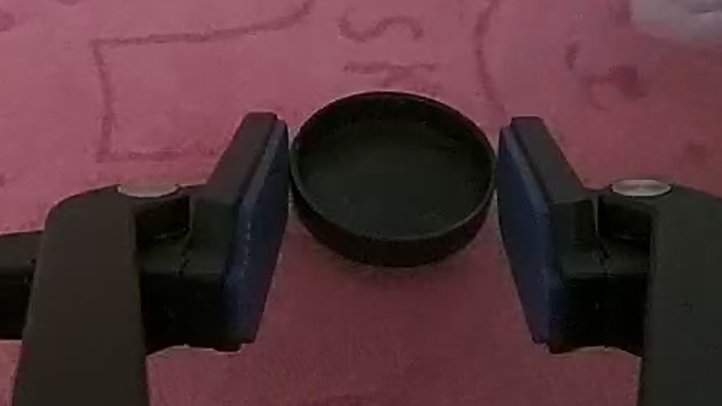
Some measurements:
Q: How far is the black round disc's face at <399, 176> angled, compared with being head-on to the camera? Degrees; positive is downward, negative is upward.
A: -28
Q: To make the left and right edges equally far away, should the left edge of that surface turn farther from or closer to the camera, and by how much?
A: turn it farther from the camera by 5°
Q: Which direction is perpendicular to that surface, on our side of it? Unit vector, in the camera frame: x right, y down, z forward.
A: (0.05, -0.45, -0.89)
